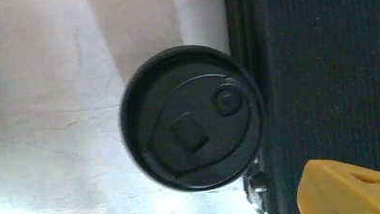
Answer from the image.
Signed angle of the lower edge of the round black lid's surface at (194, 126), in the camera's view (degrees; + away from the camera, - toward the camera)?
13
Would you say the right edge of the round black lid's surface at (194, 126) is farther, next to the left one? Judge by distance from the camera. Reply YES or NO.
YES
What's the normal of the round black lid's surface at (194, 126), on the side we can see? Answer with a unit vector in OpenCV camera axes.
(0.26, 0.16, -0.95)
